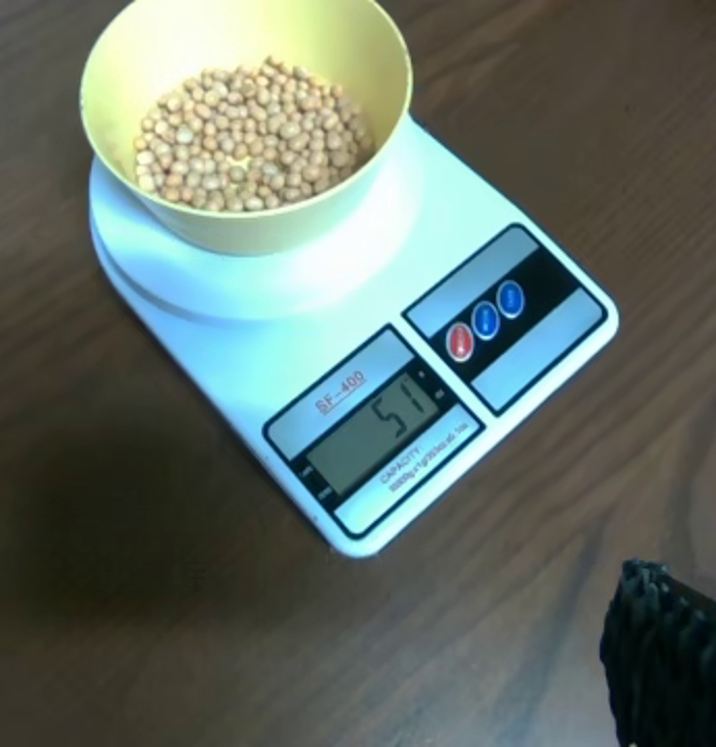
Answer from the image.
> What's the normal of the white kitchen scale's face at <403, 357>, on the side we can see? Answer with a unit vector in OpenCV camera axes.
[0.11, -0.31, -0.94]
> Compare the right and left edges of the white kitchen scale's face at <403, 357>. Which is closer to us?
The left edge
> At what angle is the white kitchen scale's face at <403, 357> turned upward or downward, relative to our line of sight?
20° upward
